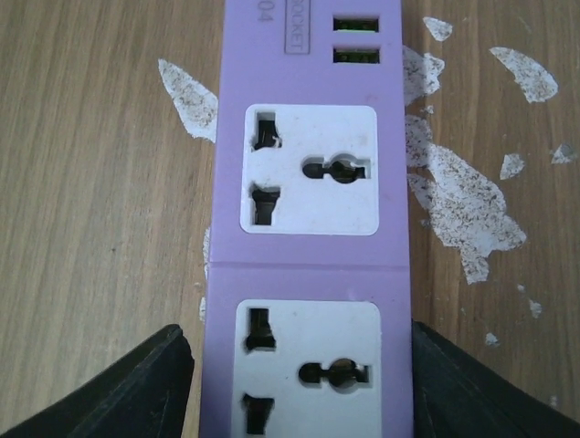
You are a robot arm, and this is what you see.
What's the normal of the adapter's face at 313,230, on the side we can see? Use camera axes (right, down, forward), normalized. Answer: [0.01, -0.20, -0.98]
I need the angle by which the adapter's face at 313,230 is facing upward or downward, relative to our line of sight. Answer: Up by 10 degrees
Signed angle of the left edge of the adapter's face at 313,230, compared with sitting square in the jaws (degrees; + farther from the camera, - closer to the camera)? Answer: -1
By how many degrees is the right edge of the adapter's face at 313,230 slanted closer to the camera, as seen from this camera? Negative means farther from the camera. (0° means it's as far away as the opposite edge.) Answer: -4
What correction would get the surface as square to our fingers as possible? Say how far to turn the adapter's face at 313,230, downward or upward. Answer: Turn it down by 38 degrees
